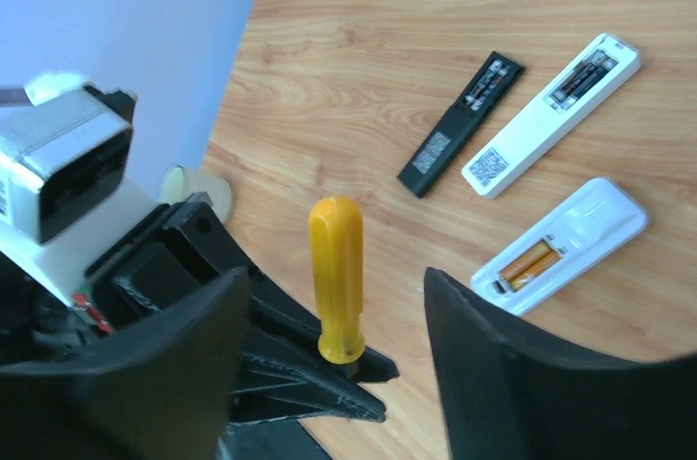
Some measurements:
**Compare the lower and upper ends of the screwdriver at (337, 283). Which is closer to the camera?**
Upper

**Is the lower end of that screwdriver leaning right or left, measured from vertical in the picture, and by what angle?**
3 deg right

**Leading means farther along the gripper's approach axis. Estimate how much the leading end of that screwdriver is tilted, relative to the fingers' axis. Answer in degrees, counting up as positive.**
74

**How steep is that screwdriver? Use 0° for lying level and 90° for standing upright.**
34 deg

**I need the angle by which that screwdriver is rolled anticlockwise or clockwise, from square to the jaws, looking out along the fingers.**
1 deg anticlockwise

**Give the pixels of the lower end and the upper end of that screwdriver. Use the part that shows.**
(342, 376) and (333, 196)

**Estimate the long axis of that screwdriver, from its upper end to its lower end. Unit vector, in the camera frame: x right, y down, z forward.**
[0.02, 0.82, 0.57]

